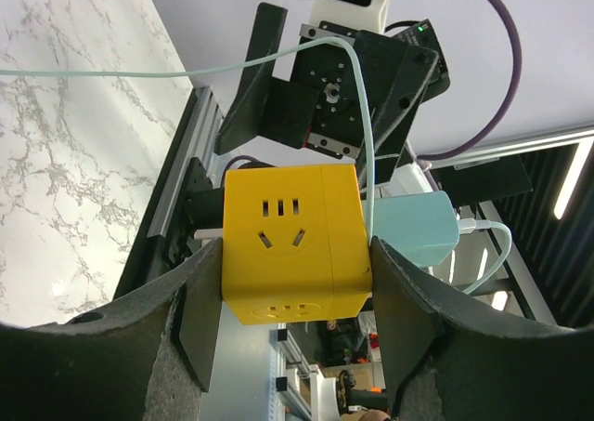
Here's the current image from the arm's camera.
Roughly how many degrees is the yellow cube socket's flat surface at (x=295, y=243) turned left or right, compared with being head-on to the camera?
1° left

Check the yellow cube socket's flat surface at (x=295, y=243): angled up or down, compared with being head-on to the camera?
up

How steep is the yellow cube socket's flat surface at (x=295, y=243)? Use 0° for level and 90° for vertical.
77°

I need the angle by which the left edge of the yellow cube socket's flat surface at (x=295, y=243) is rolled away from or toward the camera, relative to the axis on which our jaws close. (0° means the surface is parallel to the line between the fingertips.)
0°

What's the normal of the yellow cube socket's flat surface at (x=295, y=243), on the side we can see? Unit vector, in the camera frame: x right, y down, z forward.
x=-0.01, y=-0.46, z=-0.89

